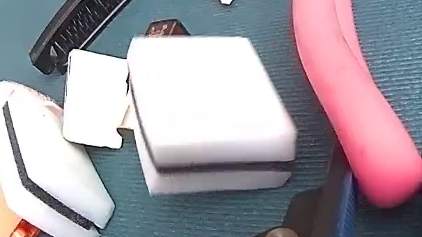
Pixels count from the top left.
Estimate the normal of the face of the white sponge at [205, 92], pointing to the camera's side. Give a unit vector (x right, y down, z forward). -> (-0.09, -0.62, -0.78)
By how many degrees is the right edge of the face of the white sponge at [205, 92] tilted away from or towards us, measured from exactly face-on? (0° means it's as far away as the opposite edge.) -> 7 degrees towards.
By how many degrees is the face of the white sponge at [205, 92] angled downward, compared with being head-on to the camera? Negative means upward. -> -42
